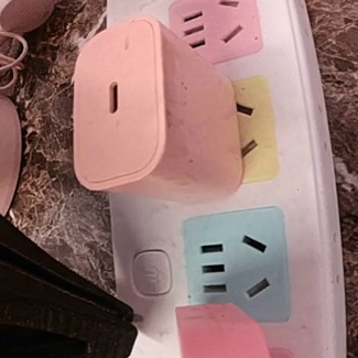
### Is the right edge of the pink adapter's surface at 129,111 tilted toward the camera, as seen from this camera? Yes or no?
Yes.

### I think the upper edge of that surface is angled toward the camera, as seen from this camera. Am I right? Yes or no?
No.

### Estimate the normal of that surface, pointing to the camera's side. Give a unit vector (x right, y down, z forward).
[-0.50, -0.15, -0.85]

